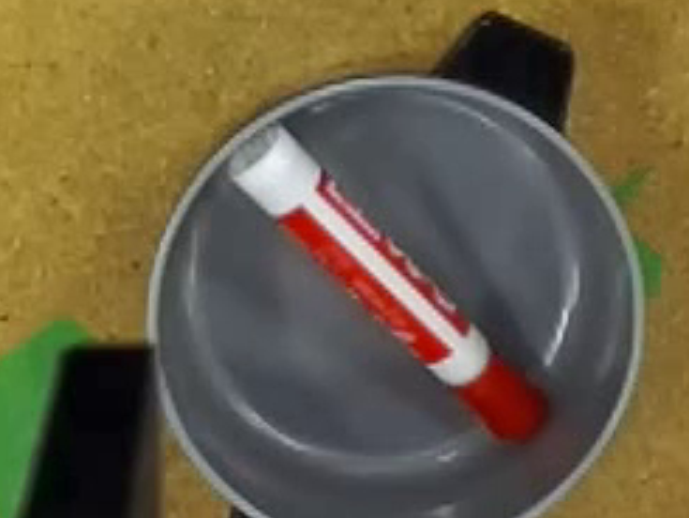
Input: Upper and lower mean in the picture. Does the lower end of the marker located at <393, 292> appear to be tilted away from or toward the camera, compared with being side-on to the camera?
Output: Away
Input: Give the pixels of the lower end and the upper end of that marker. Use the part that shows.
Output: <533, 434> and <255, 152>
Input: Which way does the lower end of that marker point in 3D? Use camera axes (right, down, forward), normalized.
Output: x=0.63, y=0.63, z=0.46
